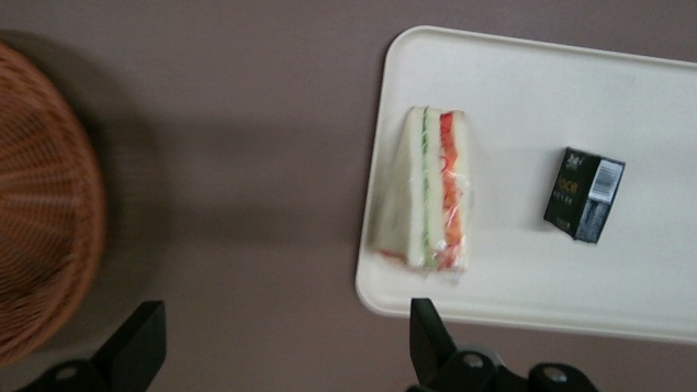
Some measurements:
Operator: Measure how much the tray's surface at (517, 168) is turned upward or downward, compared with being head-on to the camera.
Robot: Down by 12°.
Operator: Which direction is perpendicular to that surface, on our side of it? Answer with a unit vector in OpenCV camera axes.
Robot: [0.03, 0.25, -0.97]
